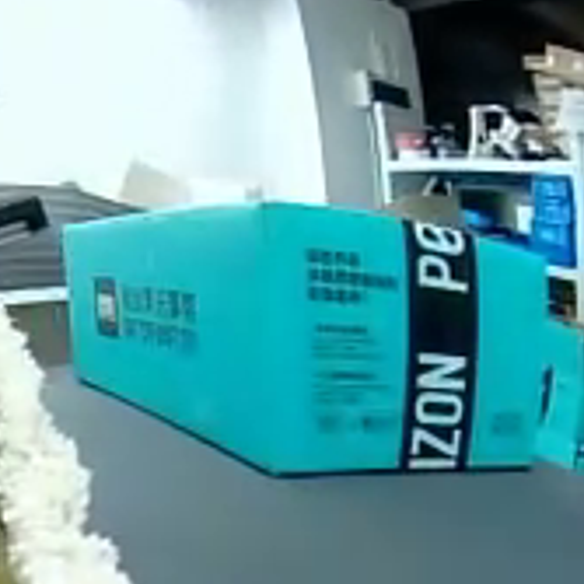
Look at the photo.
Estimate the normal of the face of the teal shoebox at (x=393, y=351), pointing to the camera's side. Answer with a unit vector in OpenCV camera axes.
[0.54, 0.05, -0.84]
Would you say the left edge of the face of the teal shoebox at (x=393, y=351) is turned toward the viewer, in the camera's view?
yes
